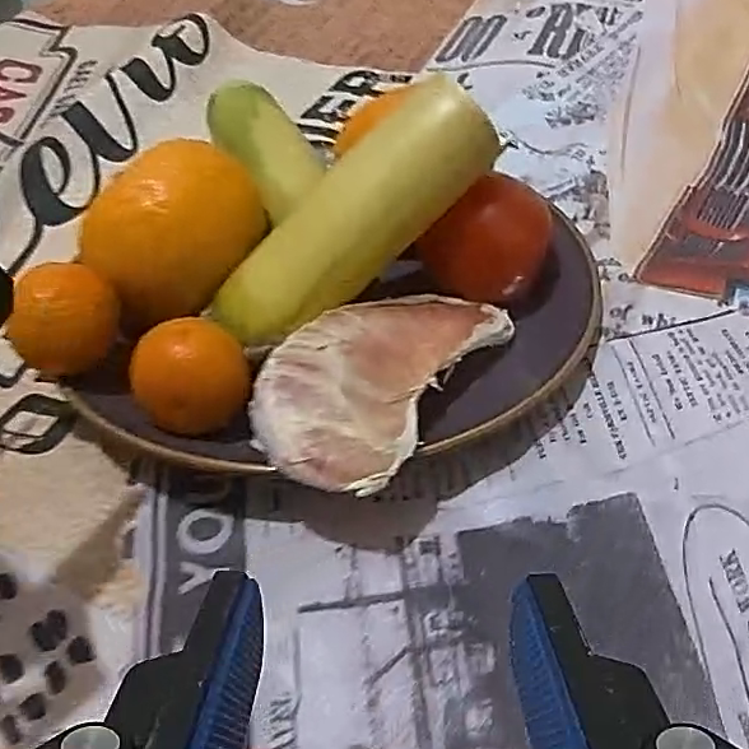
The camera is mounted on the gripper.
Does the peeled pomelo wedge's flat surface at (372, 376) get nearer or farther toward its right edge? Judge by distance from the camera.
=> Farther.
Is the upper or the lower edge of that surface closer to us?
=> The lower edge.
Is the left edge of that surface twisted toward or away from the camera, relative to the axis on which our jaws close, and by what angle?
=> Toward the camera by 16 degrees.
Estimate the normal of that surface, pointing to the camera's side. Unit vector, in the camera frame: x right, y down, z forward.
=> [0.27, -0.74, -0.61]
